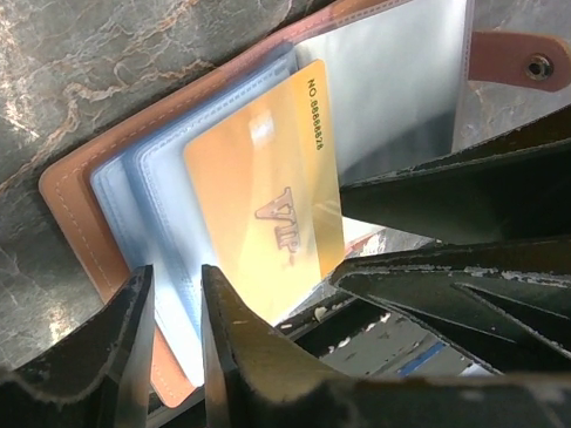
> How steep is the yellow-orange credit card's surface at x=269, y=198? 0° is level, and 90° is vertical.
1°
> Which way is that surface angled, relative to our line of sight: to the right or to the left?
to the right
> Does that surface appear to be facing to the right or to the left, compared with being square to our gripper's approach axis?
to the right
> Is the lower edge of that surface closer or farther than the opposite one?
farther
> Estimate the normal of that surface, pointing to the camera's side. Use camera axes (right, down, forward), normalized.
x=0.70, y=0.37, z=-0.62
